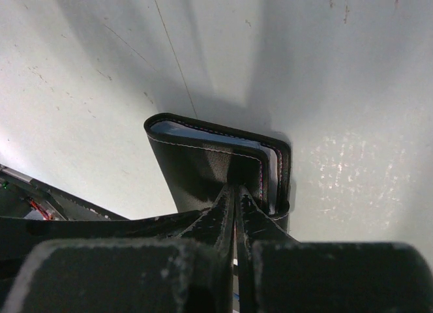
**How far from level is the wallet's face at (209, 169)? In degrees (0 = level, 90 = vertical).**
6 deg.

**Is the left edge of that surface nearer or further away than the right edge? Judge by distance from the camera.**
Further away.

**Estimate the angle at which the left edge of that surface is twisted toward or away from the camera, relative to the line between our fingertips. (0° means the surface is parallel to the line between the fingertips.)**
Away by 21 deg.

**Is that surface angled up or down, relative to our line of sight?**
Down.

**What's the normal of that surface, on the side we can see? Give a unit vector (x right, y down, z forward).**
[-0.40, 0.66, -0.64]

